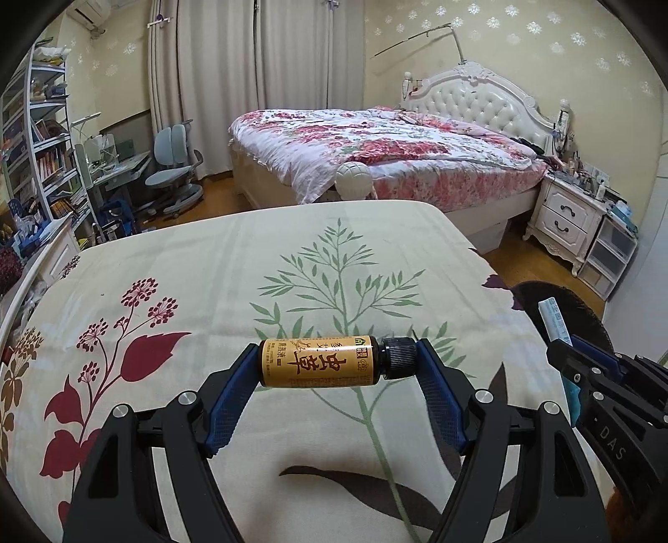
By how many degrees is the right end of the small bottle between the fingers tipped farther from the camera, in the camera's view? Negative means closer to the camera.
1
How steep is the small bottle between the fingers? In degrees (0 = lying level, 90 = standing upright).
1°.
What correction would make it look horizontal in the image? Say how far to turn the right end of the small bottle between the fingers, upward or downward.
Turn it downward by 4°.
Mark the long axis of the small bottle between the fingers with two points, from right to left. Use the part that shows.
x=416, y=355 and x=257, y=365
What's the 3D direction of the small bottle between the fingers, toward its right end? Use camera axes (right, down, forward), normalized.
[1.00, -0.06, 0.03]
